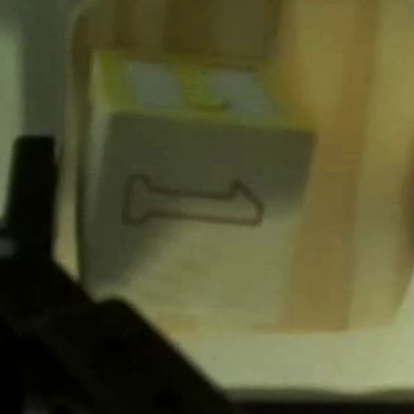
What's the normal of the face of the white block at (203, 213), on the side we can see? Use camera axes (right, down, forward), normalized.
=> x=0.08, y=0.50, z=-0.86
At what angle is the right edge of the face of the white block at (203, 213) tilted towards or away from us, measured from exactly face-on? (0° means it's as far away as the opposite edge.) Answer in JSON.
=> {"direction": "away", "degrees": 5}
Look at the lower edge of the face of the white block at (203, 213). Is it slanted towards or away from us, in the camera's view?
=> away
